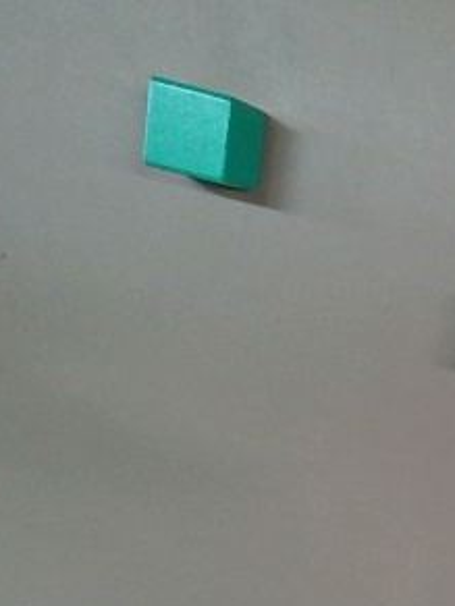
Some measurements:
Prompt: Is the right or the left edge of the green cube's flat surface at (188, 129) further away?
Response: left

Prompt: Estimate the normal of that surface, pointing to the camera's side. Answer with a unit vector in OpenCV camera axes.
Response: [-0.42, 0.06, -0.91]

